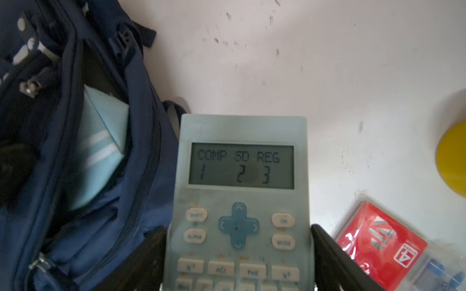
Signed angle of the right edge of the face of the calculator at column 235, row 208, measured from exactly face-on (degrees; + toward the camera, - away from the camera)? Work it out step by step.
Normal (right, down, forward): x=-0.06, y=-0.16, z=-0.99
Result: 3
